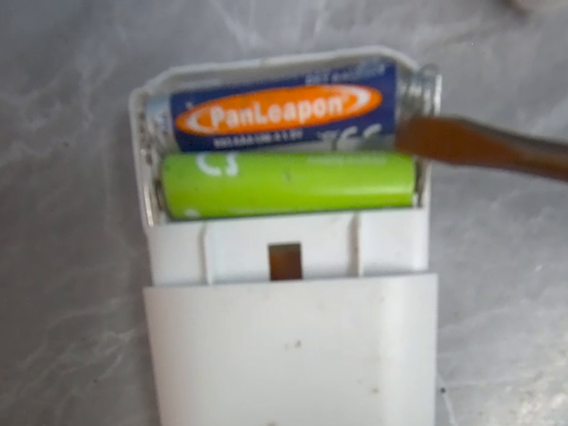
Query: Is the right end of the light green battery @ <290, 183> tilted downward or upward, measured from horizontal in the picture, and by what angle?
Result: 3 degrees upward
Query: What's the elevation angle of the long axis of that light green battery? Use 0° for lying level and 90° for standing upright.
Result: 3 degrees
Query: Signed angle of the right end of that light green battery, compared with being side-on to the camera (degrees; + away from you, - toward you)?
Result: -5
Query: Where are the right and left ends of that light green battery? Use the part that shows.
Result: <416, 178> and <162, 189>
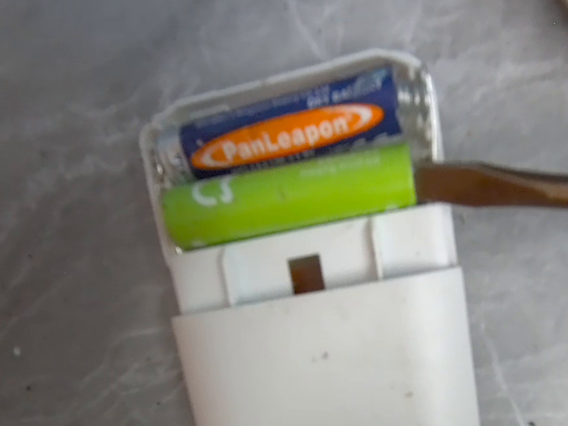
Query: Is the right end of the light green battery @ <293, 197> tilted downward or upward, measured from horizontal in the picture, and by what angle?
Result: 12 degrees upward
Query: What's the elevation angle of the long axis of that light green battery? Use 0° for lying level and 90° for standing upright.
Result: 1 degree
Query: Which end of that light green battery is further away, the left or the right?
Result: The left end
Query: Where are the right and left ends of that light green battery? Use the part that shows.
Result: <413, 171> and <165, 224>
